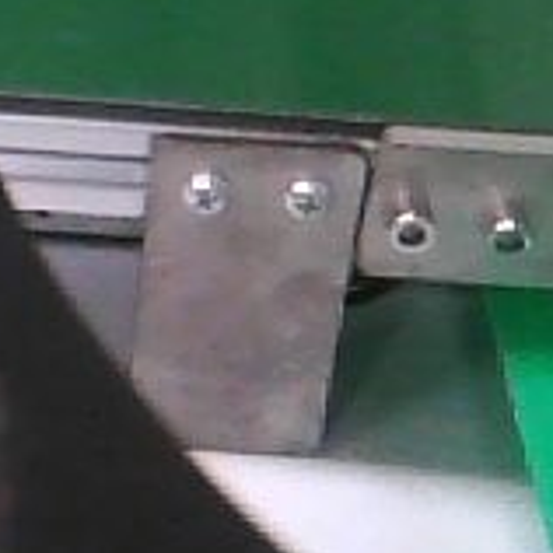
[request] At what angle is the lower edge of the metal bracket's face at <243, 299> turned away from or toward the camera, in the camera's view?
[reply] 45 deg away.
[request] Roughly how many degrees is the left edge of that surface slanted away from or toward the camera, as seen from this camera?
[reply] 4 deg toward.
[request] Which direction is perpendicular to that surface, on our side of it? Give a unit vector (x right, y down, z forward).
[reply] x=0.07, y=0.70, z=-0.71
